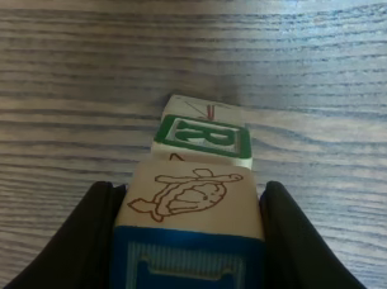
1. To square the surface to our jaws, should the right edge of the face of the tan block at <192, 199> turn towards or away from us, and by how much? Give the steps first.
Normal (right, down, forward): x=0.05, y=-0.88, z=-0.47
Line between the fingertips: x=1.00, y=0.01, z=0.04
Result: turn it towards us by 1°
